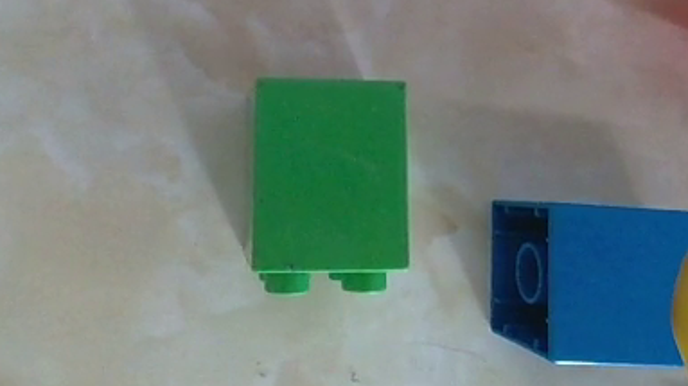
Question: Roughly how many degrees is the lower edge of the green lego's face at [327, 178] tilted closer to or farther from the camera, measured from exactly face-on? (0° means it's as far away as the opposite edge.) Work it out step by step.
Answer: Normal (right, down, forward): [0.16, 0.02, -0.99]
Result: 0 degrees.

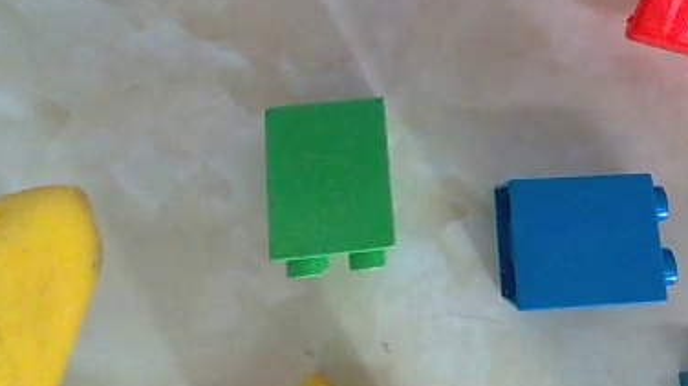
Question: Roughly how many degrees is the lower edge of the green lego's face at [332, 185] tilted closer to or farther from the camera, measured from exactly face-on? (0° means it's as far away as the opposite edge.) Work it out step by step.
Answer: Normal (right, down, forward): [-0.09, -0.03, -1.00]
Result: Closer to the camera by 2 degrees.

